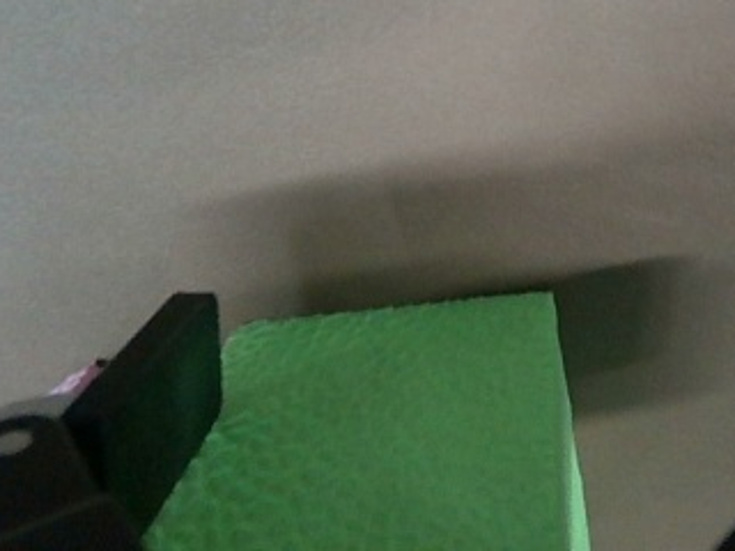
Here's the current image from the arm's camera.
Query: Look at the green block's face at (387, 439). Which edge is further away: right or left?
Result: left
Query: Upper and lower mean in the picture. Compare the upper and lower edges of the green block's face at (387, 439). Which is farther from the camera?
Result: upper
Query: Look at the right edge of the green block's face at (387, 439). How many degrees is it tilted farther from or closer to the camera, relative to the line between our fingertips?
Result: 3 degrees closer
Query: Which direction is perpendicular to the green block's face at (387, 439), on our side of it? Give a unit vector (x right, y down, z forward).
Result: x=-0.15, y=-0.85, z=-0.51
